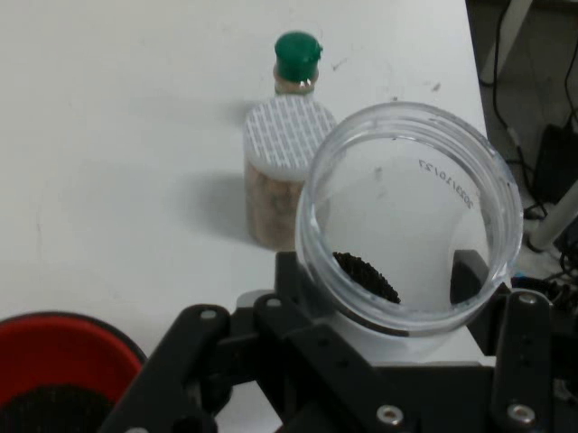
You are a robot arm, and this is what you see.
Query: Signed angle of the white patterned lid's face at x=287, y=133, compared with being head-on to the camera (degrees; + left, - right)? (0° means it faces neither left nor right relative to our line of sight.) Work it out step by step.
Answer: Normal (right, down, forward): x=0.02, y=-0.49, z=-0.87
Result: -1
